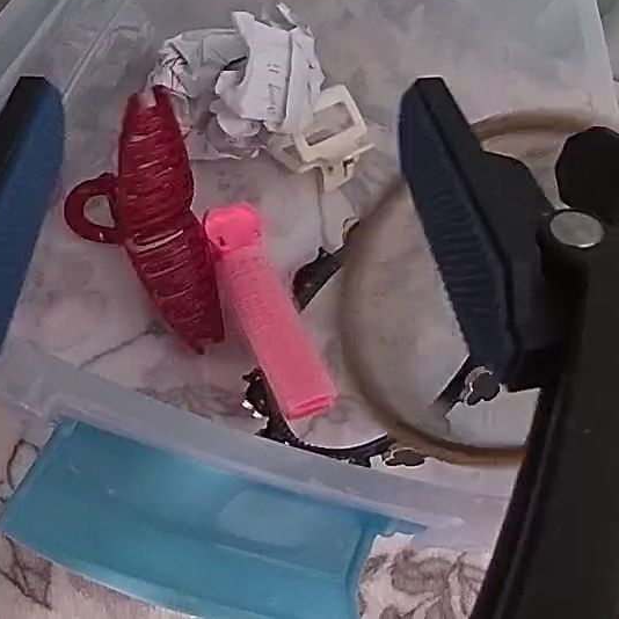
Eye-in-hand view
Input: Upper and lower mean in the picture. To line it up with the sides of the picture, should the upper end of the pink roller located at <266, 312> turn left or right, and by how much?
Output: turn it 26 degrees right
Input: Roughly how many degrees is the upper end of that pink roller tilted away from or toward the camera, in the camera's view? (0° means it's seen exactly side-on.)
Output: 5 degrees away from the camera
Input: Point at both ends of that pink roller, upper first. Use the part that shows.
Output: <216, 206> and <317, 416>
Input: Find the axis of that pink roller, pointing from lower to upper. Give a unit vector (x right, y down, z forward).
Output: x=-0.43, y=-0.90, z=0.07
